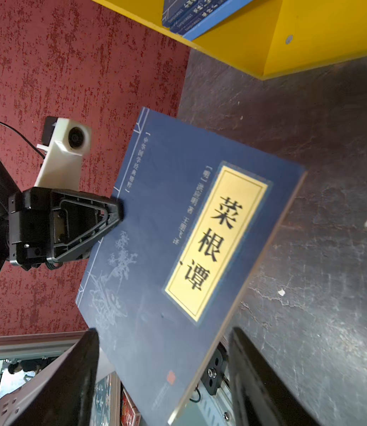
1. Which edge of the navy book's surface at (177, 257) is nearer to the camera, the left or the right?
right
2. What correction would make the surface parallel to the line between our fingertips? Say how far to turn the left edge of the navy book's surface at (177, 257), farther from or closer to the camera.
turn it 40 degrees closer to the camera
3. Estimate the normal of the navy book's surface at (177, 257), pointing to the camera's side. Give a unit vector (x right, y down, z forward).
x=-0.56, y=-0.10, z=-0.82
